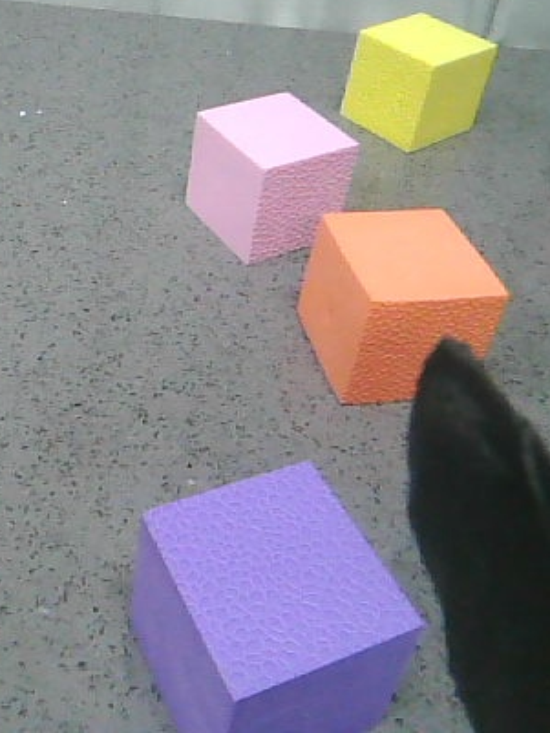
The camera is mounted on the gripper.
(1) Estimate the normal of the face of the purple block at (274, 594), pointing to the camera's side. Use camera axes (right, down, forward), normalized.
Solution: [0.16, -0.71, -0.68]
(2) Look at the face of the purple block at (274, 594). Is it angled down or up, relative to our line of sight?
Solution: Up.
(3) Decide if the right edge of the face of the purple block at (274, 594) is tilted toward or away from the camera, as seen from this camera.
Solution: Away.
